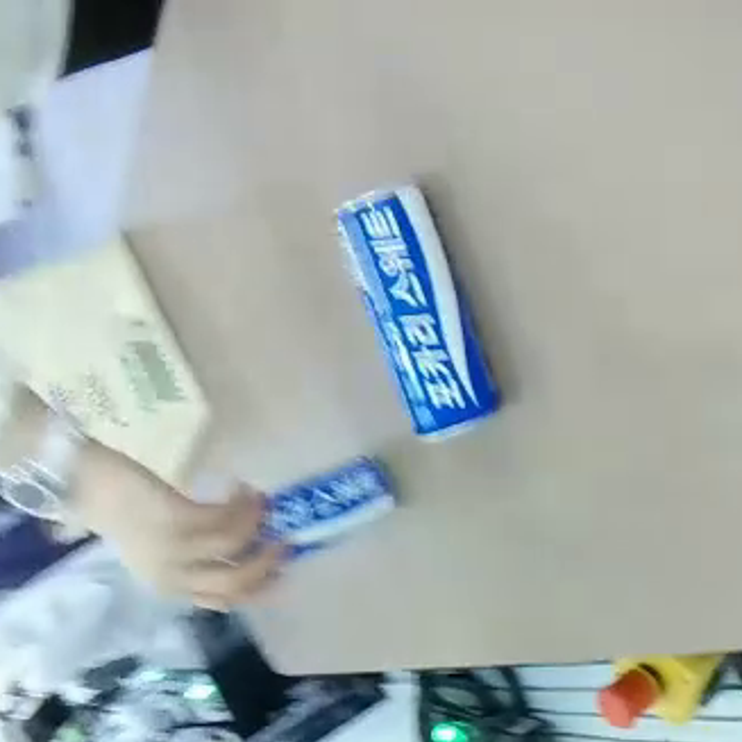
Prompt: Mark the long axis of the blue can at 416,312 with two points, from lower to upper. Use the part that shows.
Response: 459,432 and 371,193

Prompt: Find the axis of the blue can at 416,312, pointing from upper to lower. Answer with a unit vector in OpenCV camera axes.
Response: (0.35, 0.93, 0.10)

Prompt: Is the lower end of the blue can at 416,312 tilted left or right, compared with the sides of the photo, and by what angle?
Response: 20° right

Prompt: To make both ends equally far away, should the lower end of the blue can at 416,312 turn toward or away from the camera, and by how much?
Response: turn it 3° toward the camera

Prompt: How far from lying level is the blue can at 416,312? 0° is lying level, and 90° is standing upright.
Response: 0°

